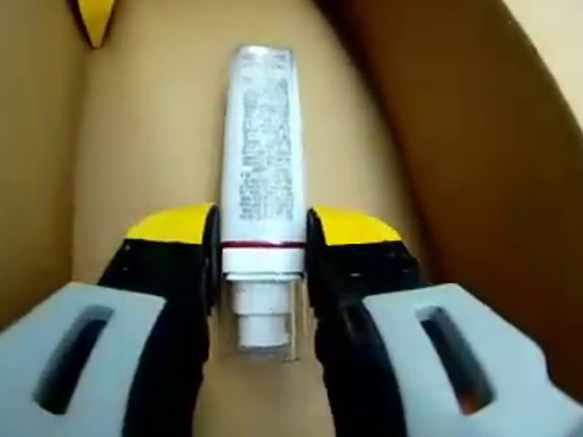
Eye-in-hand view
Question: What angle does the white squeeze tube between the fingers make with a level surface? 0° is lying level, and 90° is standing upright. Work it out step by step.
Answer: Ends: lower (263, 358); upper (261, 46)
Axis, upper to lower (right, down, forward): x=0.04, y=0.98, z=-0.19
Up: x=0.16, y=-0.21, z=-0.96
Result: 1 degree.

